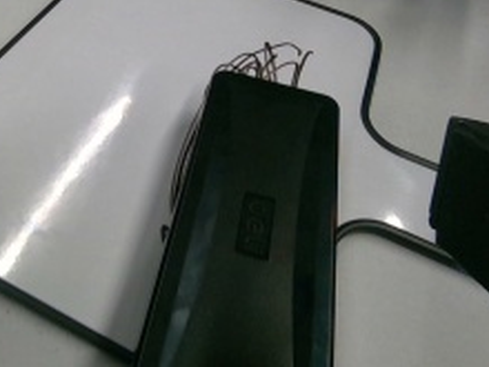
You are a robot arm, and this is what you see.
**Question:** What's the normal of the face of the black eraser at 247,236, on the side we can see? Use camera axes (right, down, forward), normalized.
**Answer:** [0.25, -0.50, -0.83]

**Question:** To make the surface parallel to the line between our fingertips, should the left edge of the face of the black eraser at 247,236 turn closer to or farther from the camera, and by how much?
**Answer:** turn it farther from the camera by 6 deg

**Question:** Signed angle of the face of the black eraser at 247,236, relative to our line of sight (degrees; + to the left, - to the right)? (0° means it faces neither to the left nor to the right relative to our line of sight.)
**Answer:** -17

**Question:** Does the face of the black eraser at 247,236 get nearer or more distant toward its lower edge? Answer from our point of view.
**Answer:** nearer

